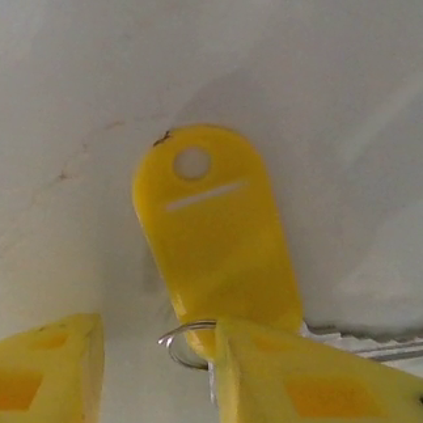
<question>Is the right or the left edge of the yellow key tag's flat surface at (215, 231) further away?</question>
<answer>right</answer>
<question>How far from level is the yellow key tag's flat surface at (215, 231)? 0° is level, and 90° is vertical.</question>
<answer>3°</answer>
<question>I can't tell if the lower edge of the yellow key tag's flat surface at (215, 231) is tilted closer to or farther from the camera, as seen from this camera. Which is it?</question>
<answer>farther</answer>
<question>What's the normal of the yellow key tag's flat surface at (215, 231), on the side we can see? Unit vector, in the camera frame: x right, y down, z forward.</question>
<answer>x=0.14, y=0.46, z=-0.88</answer>
